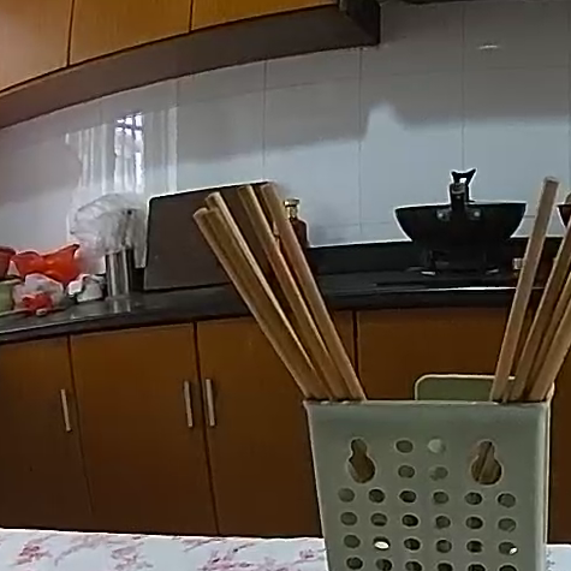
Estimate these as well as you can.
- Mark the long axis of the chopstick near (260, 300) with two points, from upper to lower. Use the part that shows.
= (202, 199) and (319, 400)
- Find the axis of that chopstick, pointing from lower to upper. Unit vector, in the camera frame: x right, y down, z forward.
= x=-0.49, y=-0.84, z=-0.22
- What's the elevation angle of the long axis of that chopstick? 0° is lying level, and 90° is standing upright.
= 61 degrees
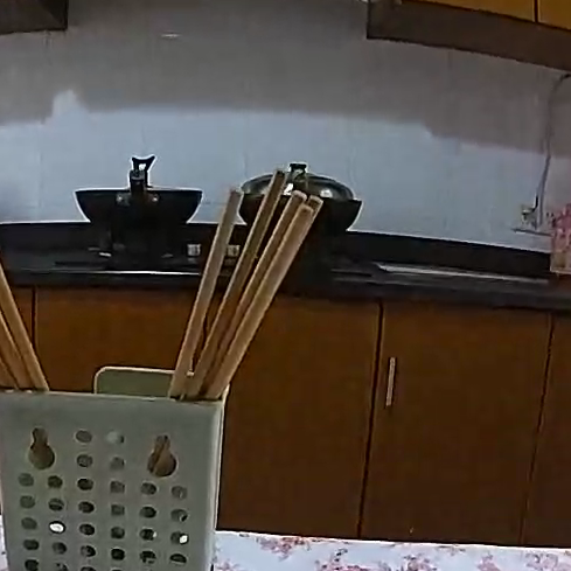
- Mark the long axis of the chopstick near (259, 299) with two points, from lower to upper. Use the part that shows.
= (210, 404) and (309, 194)
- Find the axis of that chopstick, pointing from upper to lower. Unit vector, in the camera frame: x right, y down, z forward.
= x=-0.40, y=0.82, z=0.41
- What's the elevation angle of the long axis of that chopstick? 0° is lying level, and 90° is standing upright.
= 61 degrees
